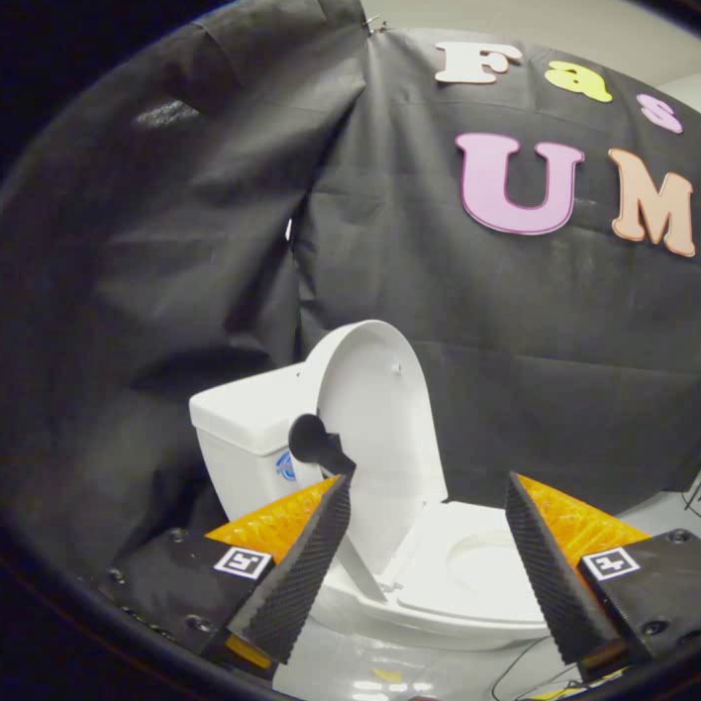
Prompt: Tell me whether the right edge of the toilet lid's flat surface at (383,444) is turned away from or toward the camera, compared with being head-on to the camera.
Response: Away.

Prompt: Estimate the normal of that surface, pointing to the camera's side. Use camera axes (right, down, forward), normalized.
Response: [0.84, -0.09, -0.53]

